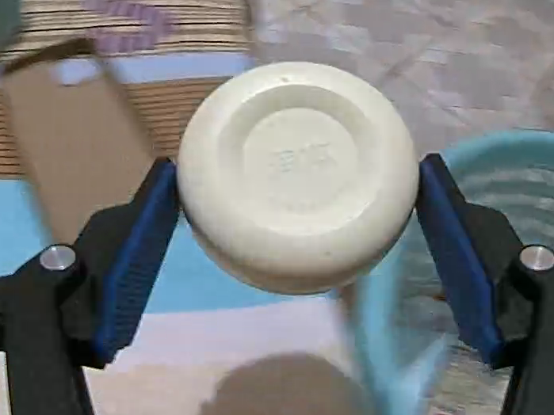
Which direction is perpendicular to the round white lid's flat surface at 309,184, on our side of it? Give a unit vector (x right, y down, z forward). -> x=0.01, y=-0.40, z=-0.92
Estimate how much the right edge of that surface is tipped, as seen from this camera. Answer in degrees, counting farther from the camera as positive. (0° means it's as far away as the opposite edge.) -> 4
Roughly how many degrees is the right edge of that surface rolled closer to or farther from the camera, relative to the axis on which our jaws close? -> 2° farther
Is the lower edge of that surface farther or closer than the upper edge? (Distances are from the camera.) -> Closer
